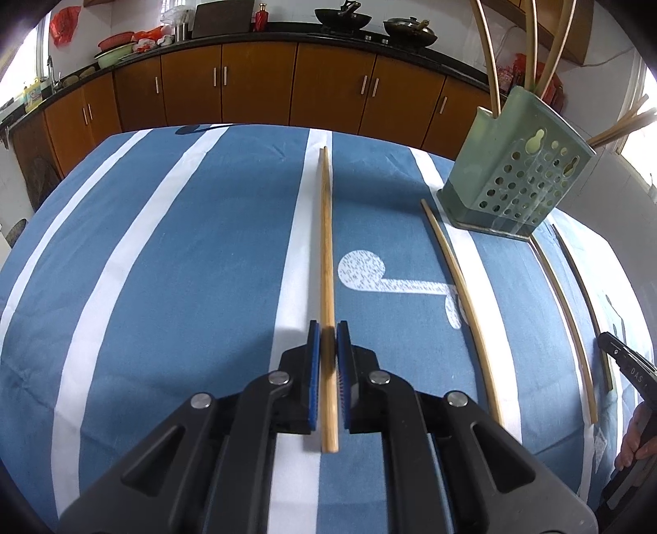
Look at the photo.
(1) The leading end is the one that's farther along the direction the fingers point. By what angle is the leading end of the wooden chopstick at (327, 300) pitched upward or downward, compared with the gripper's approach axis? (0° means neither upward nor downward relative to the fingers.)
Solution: Up by 35°.
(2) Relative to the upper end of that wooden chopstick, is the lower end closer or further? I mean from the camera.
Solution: Closer.
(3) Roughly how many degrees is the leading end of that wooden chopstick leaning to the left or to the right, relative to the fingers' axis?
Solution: Left by 1°.
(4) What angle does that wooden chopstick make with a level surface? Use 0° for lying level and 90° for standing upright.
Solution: 3°.
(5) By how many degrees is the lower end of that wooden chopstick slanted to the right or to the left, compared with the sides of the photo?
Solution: Right by 1°.
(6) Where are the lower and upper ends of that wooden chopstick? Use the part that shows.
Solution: (330, 453) and (325, 146)
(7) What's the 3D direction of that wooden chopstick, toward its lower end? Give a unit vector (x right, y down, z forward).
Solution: [0.02, 0.77, -0.64]
